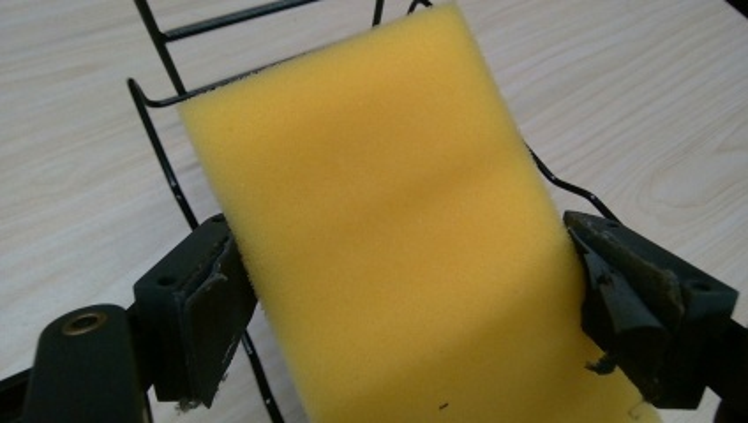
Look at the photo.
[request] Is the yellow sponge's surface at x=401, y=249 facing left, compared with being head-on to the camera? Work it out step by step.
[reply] Normal (right, down, forward): x=0.10, y=-0.07, z=-0.99
Result: No
